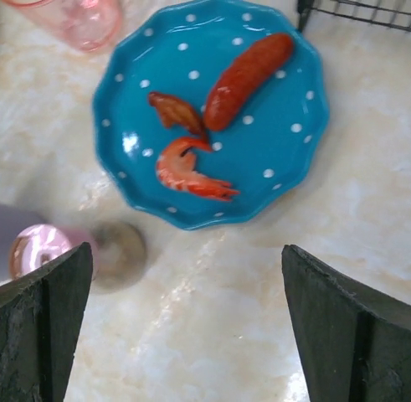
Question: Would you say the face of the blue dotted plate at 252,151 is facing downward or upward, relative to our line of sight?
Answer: Up

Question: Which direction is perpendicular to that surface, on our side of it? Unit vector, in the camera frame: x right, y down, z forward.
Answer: [-0.18, -0.11, -0.98]

